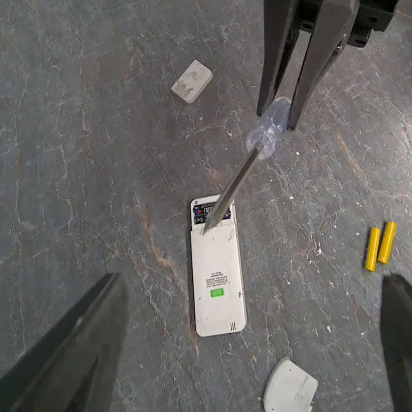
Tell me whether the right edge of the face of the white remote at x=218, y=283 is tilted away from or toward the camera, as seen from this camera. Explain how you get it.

Normal (right, down, forward): [-0.26, -0.13, -0.96]
Result: toward the camera

